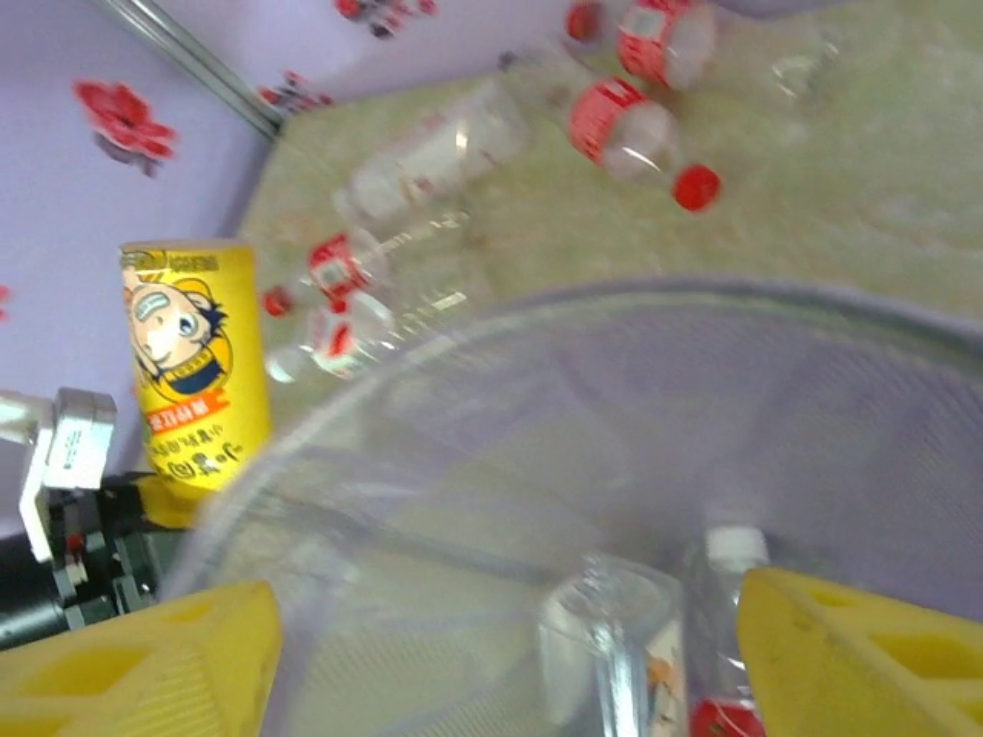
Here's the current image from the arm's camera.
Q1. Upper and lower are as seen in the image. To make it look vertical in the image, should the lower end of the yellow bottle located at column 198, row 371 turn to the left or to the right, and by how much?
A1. Turn it left by 5°.

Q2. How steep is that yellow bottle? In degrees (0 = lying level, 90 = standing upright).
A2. 31°.

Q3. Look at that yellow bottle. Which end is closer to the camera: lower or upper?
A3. Upper.

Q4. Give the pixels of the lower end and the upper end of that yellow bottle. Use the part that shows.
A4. column 209, row 500 and column 188, row 241

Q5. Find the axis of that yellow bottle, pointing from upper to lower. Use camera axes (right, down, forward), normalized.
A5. (-0.05, 0.97, 0.26)

